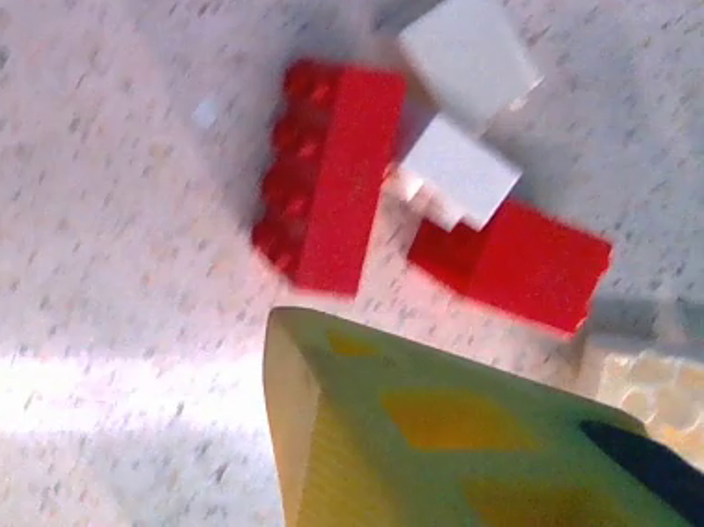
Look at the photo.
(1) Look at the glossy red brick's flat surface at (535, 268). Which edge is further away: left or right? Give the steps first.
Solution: Normal (right, down, forward): [0.40, 0.31, -0.86]
Result: Right.
